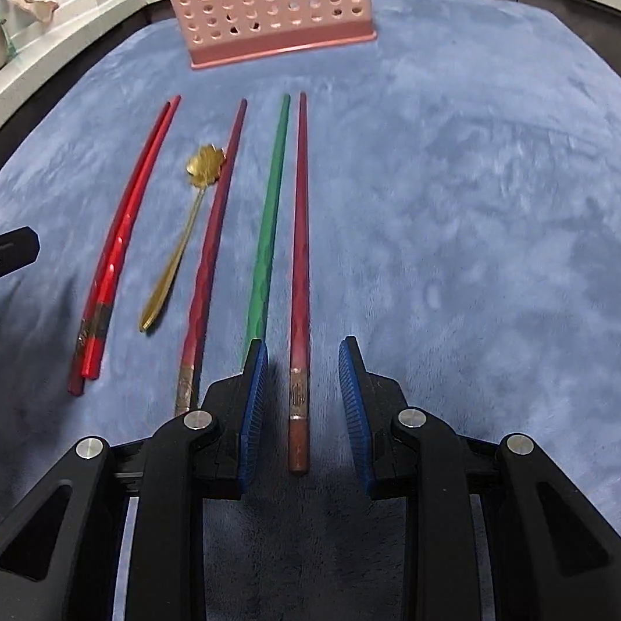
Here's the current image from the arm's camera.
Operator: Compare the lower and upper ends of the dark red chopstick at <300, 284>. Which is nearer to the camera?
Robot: Lower
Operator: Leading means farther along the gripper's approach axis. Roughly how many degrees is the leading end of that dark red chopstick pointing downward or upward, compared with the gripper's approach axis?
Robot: 40 degrees up
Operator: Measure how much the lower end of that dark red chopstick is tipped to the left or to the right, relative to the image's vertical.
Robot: 1 degree left
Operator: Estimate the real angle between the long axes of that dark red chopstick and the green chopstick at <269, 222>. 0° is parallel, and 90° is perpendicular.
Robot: 2 degrees
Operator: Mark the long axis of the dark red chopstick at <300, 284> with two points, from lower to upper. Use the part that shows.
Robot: <298, 475> and <303, 92>
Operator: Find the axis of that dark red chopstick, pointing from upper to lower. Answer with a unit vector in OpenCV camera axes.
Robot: (0.00, 0.89, -0.46)
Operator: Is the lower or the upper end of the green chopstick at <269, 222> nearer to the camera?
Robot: Lower
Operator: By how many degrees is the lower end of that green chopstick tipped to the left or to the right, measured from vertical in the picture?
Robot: 7 degrees left
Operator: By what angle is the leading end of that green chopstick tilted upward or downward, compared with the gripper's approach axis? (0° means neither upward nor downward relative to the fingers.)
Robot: 40 degrees up
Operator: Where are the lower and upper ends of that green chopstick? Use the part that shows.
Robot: <254, 351> and <287, 94>
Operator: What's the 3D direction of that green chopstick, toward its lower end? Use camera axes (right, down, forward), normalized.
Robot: (-0.03, 0.89, -0.46)
